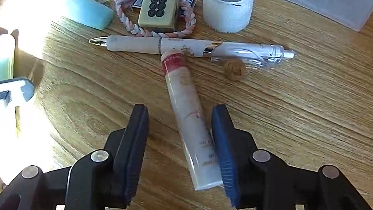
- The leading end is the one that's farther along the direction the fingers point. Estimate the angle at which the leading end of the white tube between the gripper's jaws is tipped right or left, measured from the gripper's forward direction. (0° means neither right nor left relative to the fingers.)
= left by 15°
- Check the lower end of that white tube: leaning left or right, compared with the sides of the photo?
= right
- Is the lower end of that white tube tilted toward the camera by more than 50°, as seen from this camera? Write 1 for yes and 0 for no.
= 0
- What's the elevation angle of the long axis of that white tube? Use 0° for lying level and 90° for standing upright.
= 0°
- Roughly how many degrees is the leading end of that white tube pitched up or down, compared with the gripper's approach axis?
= up by 35°
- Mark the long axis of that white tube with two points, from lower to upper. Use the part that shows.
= [209, 188] and [171, 48]
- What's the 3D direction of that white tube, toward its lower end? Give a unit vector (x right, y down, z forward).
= x=0.23, y=0.86, z=-0.45
